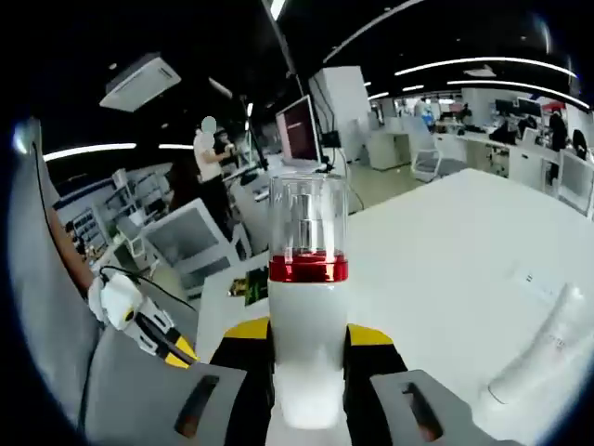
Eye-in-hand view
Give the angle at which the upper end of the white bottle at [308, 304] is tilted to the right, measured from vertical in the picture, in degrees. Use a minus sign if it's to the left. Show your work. Ends: upper [304, 175]; lower [312, 429]
Result: -2
